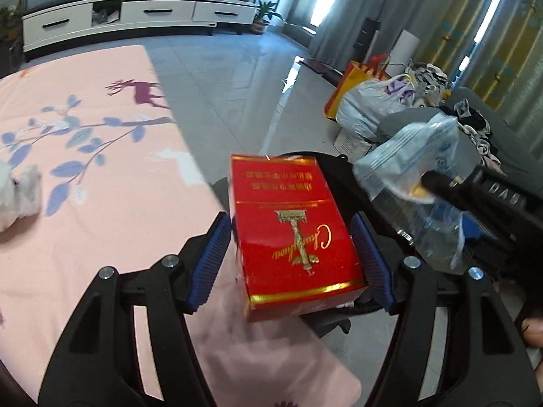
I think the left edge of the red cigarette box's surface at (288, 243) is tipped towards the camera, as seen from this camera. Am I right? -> yes
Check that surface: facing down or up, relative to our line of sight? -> up
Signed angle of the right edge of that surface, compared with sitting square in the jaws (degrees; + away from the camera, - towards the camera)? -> 10
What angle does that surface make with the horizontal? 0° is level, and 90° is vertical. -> 11 degrees
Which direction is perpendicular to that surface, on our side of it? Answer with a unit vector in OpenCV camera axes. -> x=0.12, y=-0.49, z=-0.86
